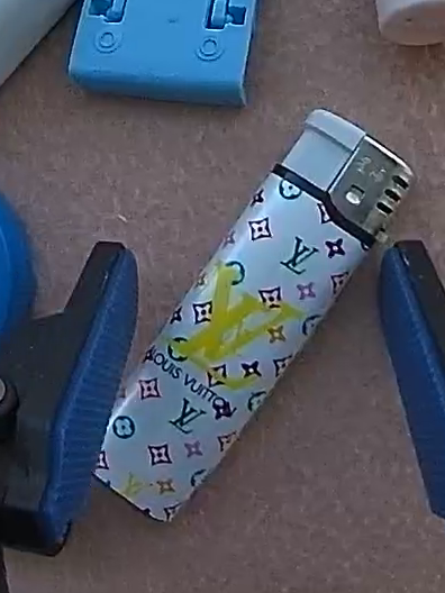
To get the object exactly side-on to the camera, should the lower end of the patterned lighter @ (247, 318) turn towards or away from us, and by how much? Turn it towards us by 6 degrees.
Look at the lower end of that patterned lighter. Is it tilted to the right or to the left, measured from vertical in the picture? To the left.
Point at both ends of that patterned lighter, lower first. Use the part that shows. (124, 499) and (365, 131)
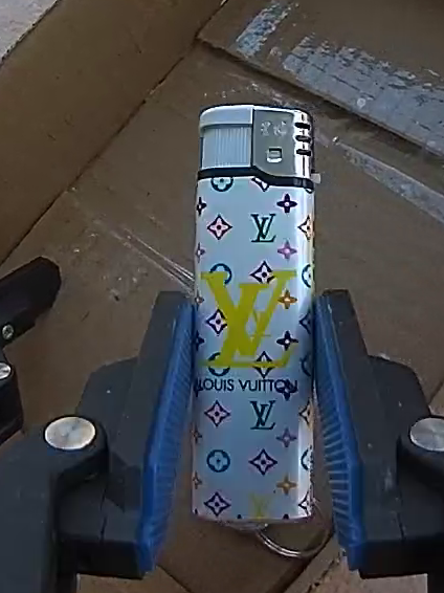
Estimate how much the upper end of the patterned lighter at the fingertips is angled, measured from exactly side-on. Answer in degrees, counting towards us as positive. 0
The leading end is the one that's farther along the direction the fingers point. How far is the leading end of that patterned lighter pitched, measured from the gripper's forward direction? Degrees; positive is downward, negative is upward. -60
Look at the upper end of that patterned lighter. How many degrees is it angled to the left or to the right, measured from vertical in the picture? To the right by 1 degree.
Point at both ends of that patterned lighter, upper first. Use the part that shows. (258, 105) and (254, 524)
